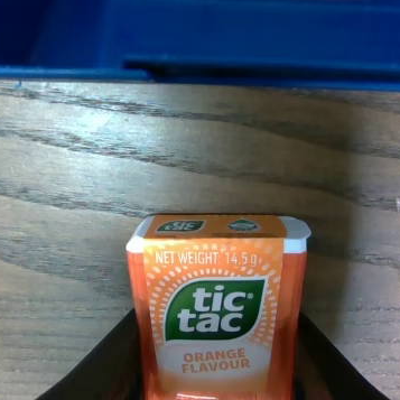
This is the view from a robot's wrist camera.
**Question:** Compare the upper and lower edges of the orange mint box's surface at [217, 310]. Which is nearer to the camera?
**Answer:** upper

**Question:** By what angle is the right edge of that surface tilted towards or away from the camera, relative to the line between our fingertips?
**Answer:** 5° away

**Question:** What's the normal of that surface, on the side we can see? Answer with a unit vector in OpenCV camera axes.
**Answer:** (-0.01, 0.21, -0.98)

